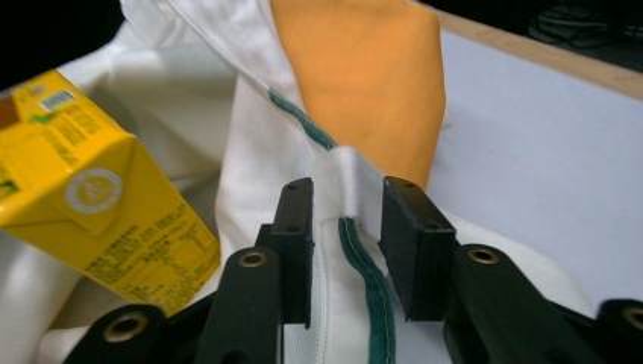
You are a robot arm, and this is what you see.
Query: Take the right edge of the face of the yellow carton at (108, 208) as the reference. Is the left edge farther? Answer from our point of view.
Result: no
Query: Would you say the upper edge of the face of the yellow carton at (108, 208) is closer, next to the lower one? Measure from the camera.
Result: yes
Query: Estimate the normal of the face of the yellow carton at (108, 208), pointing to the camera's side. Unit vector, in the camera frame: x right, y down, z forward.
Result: [0.74, 0.44, -0.51]
